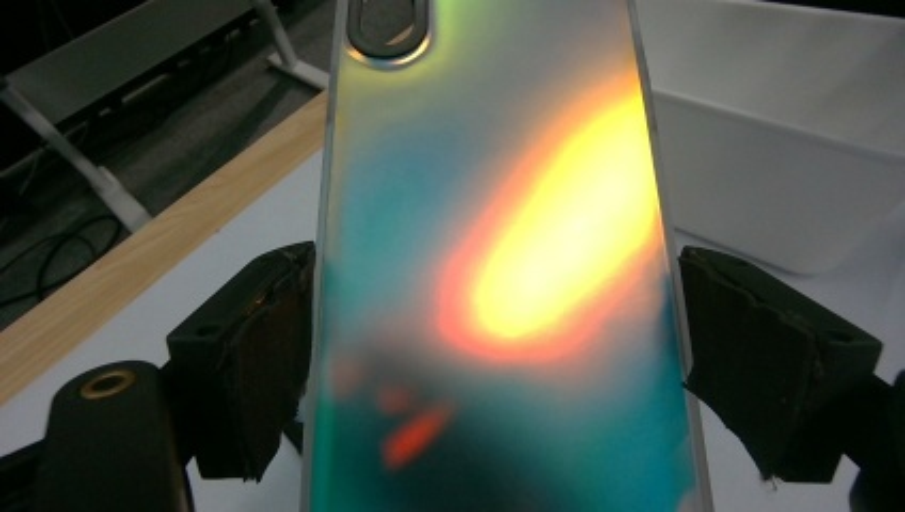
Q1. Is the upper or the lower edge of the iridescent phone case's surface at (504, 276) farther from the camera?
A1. the upper edge

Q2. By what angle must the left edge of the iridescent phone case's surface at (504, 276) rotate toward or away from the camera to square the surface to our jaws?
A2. turn it away from the camera by 1°

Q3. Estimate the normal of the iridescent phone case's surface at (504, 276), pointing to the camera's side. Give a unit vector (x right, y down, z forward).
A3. (0.01, -0.23, -0.97)

